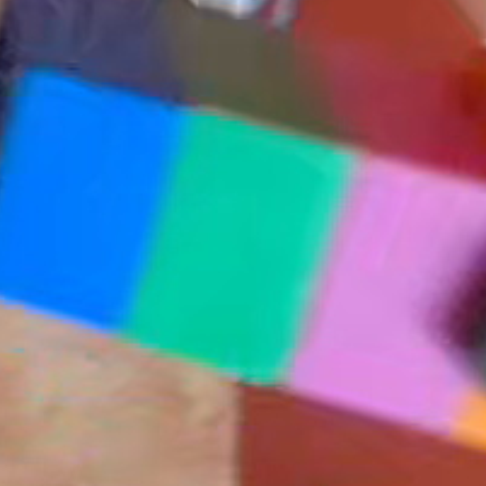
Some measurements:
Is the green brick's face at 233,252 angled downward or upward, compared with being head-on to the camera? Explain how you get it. Normal (right, down, forward): [0.14, 0.53, -0.84]
Result: down
